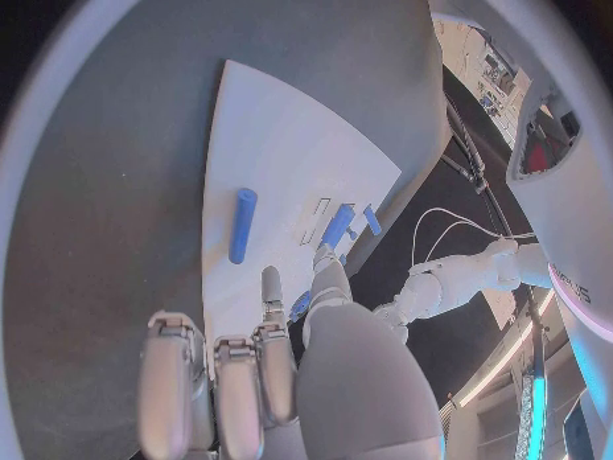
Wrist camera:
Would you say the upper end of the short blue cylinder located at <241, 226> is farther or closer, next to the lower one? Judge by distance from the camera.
Closer.
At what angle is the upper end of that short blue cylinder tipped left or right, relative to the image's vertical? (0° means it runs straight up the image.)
10 degrees right.
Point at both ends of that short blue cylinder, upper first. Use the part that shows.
<249, 189> and <235, 263>
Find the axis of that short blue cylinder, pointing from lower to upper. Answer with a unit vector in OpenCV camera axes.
[0.41, -0.78, -0.48]
